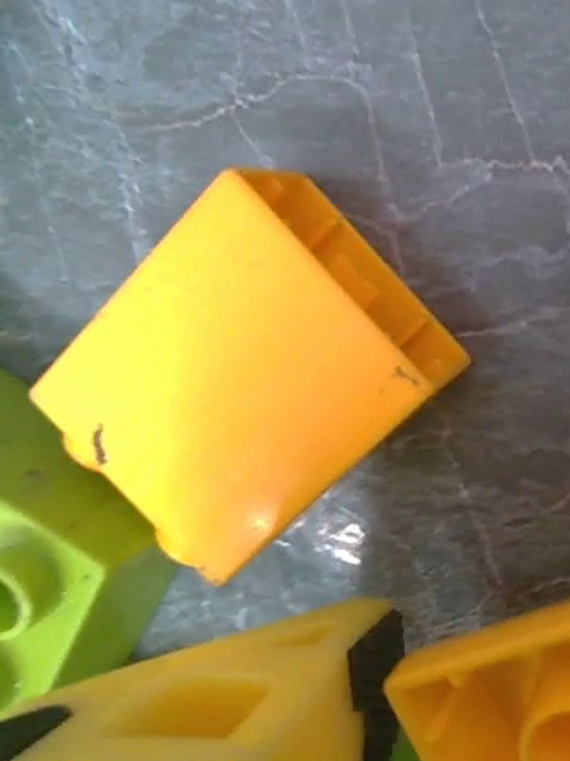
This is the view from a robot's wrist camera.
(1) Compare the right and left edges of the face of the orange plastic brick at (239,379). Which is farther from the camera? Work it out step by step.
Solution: Normal (right, down, forward): (-0.50, 0.24, -0.83)
Result: left
